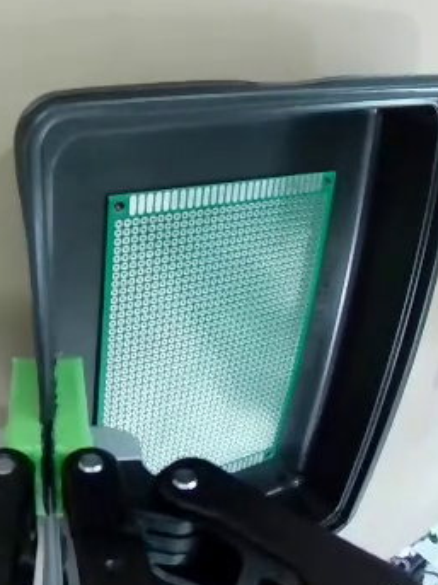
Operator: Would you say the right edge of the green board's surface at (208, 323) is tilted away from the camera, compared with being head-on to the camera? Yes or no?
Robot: Yes.
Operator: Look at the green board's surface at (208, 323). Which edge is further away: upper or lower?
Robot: Lower.
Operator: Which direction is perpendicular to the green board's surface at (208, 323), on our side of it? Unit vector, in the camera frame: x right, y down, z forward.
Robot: (0.53, 0.48, -0.70)
